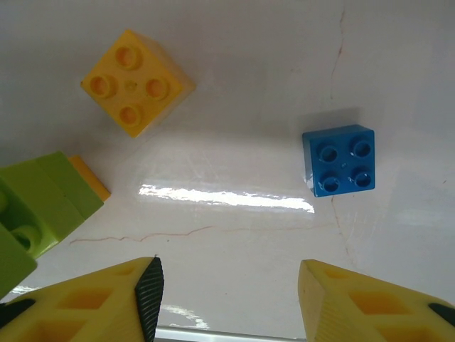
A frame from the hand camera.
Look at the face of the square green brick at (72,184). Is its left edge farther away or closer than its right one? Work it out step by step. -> Normal (right, down, forward): (0.85, -0.49, -0.21)
Result: Closer
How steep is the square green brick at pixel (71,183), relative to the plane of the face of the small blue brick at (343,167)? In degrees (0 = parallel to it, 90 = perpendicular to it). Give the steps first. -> Ends: upper (45,153); lower (95,211)
Axis, lower to upper (right, down, forward): (-0.53, -0.80, -0.27)
Other normal: (-0.10, 0.25, -0.96)
Result: 7 degrees
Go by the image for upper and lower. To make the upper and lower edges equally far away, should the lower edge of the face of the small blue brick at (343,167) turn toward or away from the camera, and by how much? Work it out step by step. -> Normal (right, down, forward): (-0.10, 0.25, -0.96)
Result: Turn it 14 degrees toward the camera
